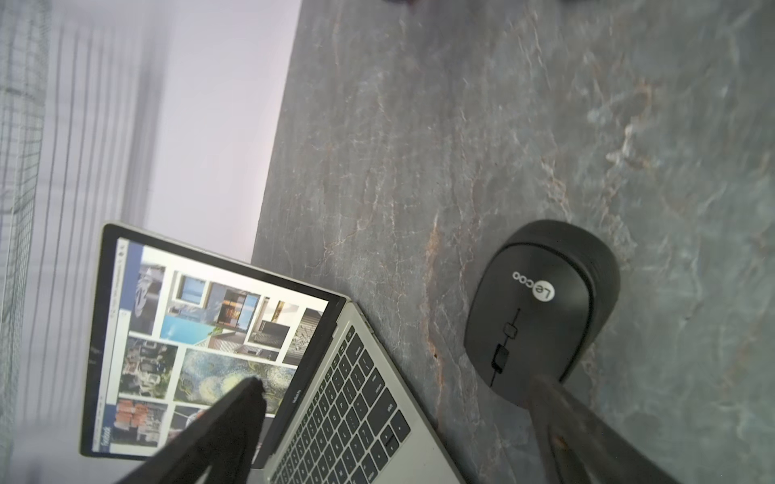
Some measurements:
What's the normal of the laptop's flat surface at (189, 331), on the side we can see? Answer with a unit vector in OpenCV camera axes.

x=0.14, y=0.50, z=-0.86

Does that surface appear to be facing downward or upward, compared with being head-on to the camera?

downward

